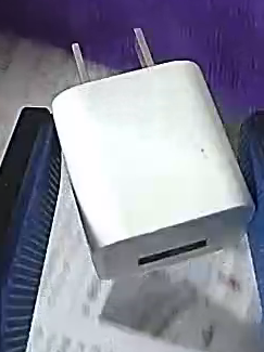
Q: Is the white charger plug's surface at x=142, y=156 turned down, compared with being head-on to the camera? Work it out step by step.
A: Normal (right, down, forward): (-0.09, -0.32, -0.94)
Result: No.
